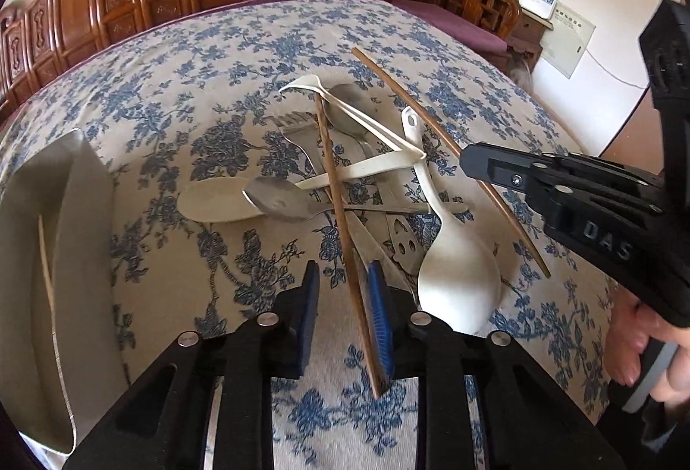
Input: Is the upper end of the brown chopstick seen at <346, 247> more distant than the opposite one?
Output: yes
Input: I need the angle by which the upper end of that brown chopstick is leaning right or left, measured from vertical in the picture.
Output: 11 deg left
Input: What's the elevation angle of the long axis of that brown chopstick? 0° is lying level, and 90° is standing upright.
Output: 3 deg
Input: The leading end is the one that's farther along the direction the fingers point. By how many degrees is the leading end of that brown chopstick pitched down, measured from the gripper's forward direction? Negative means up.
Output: -44
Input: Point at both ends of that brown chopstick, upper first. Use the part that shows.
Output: <316, 94> and <378, 398>
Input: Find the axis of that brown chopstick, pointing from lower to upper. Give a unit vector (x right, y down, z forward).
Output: (-0.18, -0.90, 0.39)
